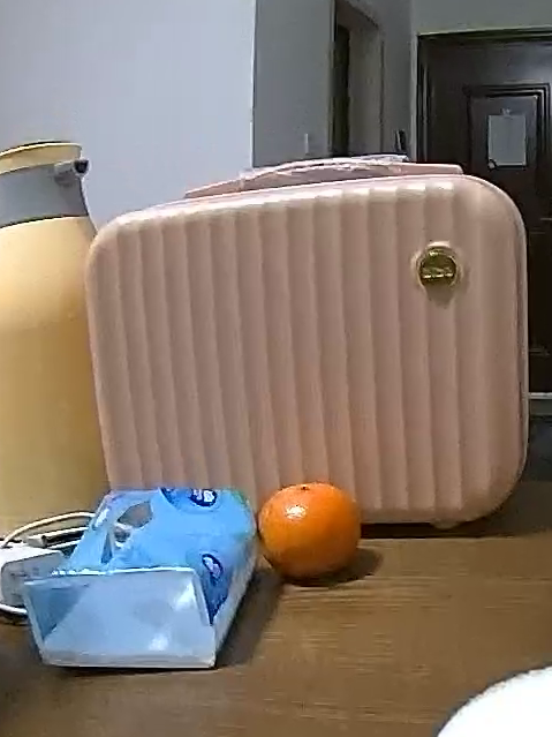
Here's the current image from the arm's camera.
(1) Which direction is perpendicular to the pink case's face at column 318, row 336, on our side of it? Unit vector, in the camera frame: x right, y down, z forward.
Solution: x=-0.32, y=0.16, z=-0.93
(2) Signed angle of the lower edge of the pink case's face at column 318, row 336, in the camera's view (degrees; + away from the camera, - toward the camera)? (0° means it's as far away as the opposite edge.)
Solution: 7
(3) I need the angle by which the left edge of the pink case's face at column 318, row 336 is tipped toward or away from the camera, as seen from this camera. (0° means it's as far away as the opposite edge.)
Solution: 16 deg away
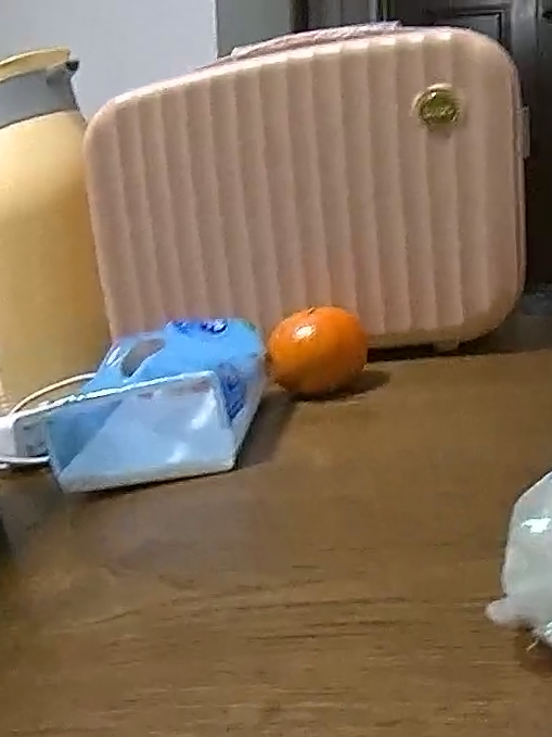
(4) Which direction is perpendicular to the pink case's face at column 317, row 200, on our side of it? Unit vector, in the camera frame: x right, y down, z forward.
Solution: x=-0.27, y=0.28, z=-0.92
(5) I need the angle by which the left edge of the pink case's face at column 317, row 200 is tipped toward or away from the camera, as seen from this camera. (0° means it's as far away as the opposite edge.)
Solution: 14 deg away
